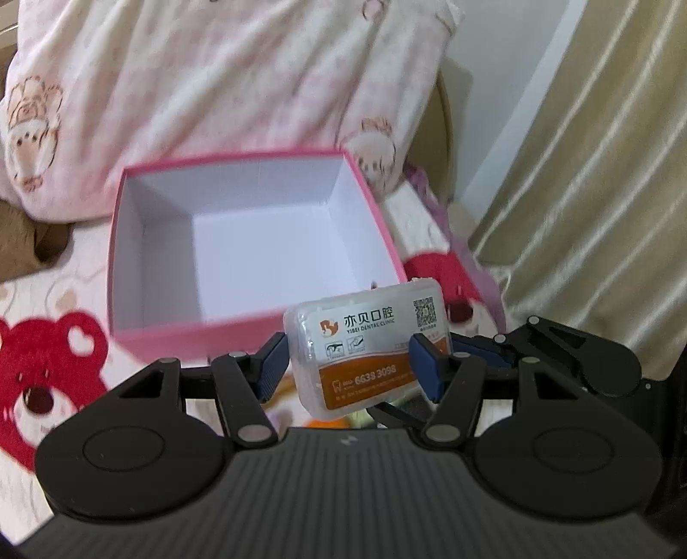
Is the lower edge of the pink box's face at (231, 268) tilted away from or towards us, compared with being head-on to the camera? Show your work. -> Normal (right, down, forward): [0.27, -0.47, -0.84]
Result: towards us
